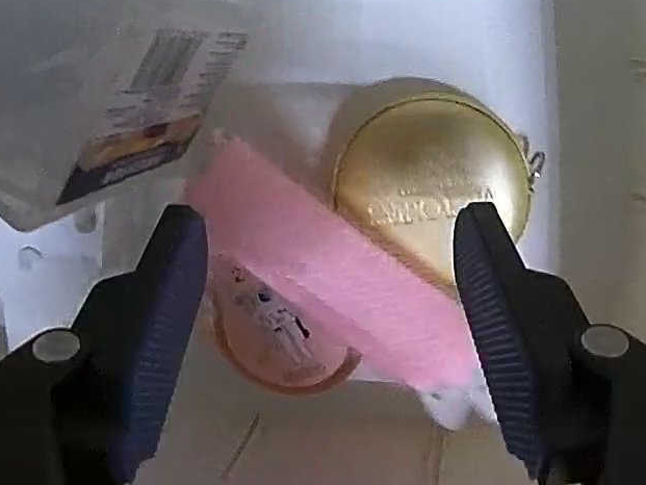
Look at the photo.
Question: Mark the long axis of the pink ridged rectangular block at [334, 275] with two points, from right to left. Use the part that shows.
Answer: [471, 379] and [202, 163]

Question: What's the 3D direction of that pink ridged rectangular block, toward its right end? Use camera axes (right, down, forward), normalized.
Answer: (0.77, 0.64, 0.03)

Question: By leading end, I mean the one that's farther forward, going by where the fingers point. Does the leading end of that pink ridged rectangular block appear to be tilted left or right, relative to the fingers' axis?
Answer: left

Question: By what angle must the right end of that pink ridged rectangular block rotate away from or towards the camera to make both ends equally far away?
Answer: turn it towards the camera by 5 degrees

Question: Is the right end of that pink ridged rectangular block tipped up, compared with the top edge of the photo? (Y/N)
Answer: N

